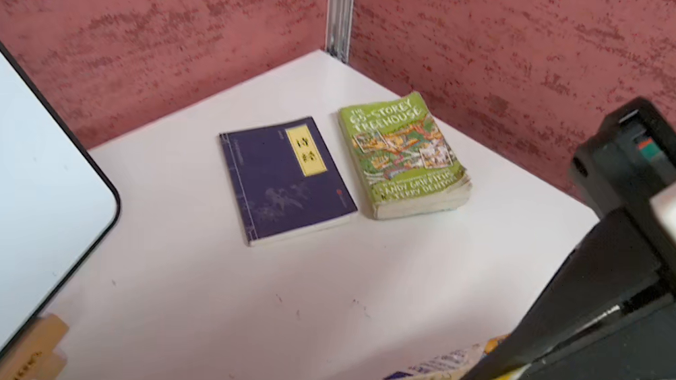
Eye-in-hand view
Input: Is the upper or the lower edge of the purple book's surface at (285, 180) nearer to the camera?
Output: lower
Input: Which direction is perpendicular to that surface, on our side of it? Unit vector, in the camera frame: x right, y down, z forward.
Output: [0.04, -0.70, -0.71]
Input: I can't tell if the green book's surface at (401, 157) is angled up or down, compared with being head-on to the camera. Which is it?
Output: up
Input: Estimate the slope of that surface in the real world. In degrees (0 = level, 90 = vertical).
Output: 6°
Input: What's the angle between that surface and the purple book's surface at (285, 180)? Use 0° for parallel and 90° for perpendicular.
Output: 4°
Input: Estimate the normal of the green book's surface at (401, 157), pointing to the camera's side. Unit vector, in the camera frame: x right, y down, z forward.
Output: [-0.02, -0.71, -0.70]
